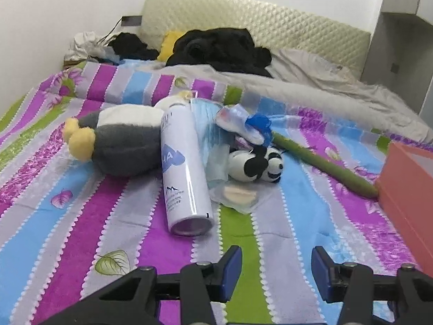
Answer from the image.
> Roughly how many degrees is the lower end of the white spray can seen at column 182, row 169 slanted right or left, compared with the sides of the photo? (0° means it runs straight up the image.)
right by 7°
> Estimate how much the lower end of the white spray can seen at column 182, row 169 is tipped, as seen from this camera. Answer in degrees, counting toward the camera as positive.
41
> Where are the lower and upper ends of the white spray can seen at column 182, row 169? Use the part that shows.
column 193, row 235 and column 176, row 103
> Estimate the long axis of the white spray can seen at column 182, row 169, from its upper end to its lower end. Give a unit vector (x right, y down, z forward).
[0.17, 0.77, -0.62]
